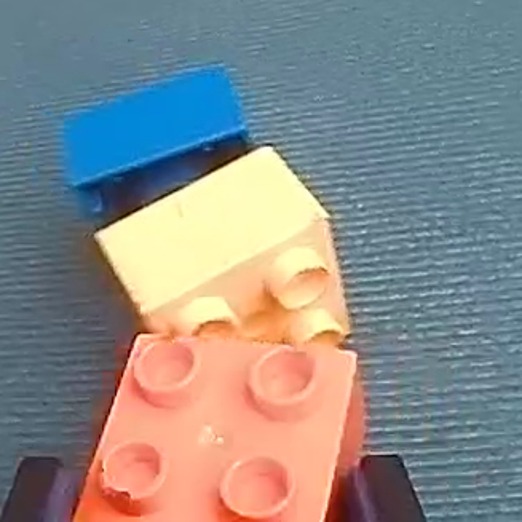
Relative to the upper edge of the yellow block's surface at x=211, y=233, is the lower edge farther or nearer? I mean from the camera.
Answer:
nearer
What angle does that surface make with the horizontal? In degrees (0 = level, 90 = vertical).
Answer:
3°
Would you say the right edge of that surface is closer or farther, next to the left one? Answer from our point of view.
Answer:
closer
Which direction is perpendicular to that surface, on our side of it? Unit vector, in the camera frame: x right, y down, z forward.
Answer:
[-0.18, -0.61, -0.77]
